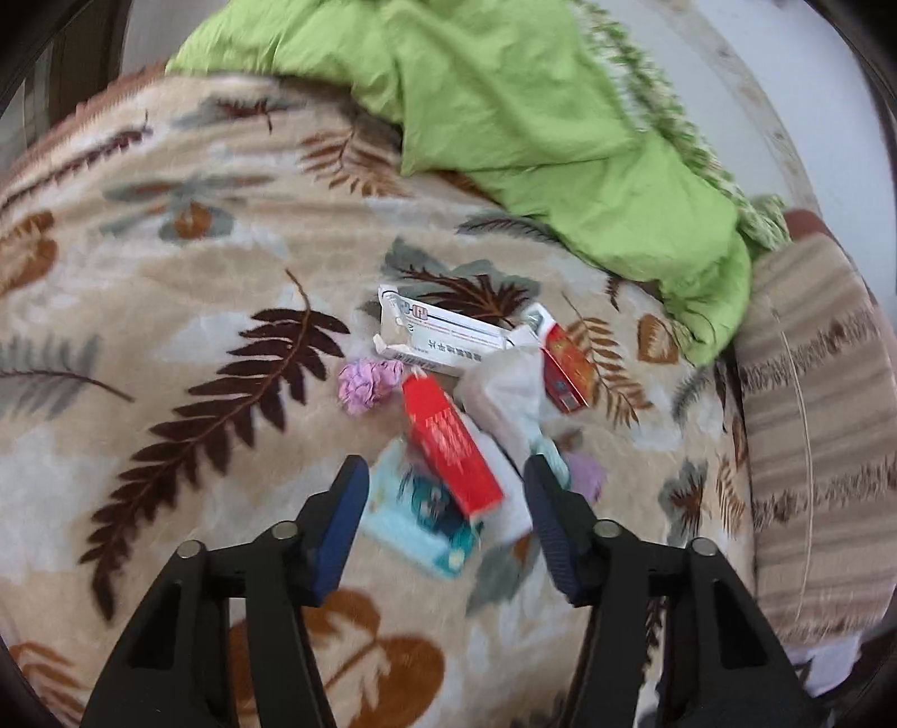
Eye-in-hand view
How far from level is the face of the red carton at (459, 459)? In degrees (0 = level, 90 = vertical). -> 23°
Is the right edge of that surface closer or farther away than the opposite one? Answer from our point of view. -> farther away
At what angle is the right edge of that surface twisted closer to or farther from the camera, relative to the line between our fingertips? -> farther by 6°
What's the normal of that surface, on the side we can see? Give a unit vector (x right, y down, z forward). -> (0.12, -0.33, -0.93)
